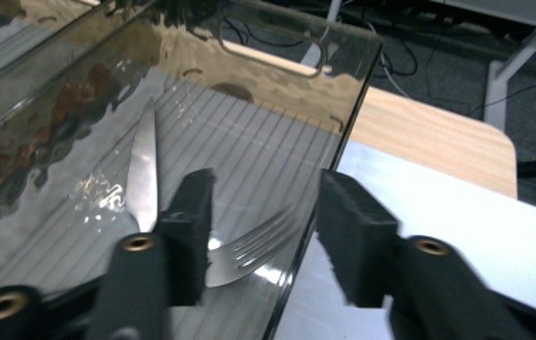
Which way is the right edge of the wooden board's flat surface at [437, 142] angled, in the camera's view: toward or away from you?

away

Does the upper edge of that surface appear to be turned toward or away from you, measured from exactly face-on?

away

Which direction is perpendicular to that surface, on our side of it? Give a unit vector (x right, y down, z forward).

[0.12, -0.53, -0.84]

